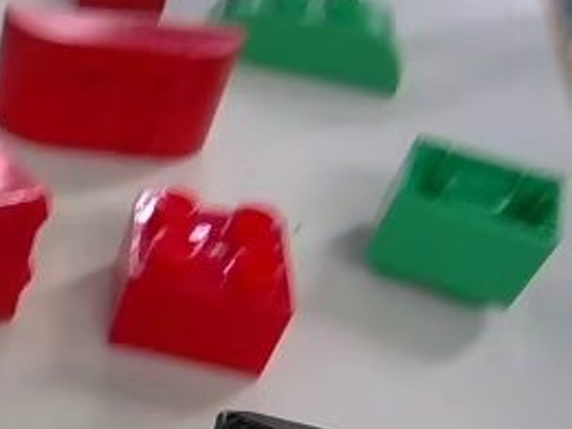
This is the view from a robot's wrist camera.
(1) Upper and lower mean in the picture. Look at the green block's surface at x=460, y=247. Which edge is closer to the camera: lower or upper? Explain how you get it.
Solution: Normal (right, down, forward): [-0.23, 0.35, -0.91]
Result: Upper.
